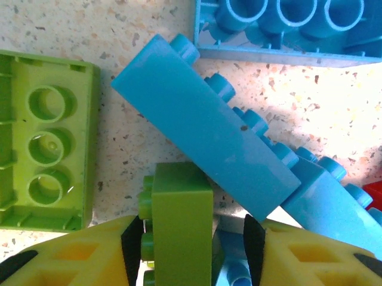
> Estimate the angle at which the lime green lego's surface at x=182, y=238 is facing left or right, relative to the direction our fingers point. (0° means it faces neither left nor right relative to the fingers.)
Right by 7°
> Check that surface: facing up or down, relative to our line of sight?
Down
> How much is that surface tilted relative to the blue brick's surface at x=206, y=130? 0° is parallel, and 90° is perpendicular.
1°
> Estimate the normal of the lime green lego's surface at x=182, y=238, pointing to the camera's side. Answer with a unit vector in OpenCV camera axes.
[0.10, 0.21, -0.97]
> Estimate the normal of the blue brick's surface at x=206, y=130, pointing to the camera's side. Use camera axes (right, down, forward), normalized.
[0.09, 0.22, -0.97]
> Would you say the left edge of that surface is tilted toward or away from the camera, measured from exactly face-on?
Toward the camera
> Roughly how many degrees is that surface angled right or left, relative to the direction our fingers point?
Right by 7°
